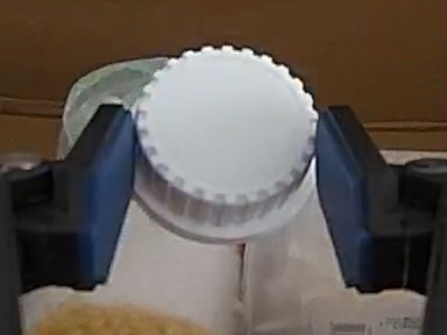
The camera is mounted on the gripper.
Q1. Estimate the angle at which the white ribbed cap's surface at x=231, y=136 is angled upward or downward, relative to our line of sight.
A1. up by 32°

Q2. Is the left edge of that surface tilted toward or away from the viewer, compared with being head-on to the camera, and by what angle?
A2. toward by 1°

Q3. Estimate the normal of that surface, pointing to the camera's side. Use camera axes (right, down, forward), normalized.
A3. (0.00, -0.50, -0.87)

